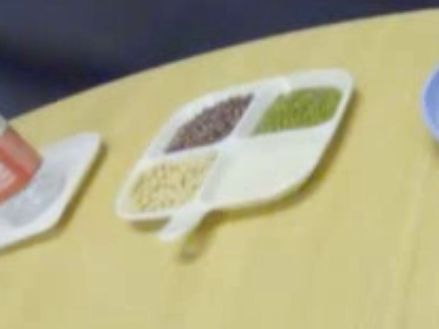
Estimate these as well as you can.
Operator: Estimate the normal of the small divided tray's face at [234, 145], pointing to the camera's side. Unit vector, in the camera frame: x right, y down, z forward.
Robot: x=-0.42, y=-0.73, z=-0.54
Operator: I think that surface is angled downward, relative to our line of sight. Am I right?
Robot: No.
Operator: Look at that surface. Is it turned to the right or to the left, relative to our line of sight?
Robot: To the left.
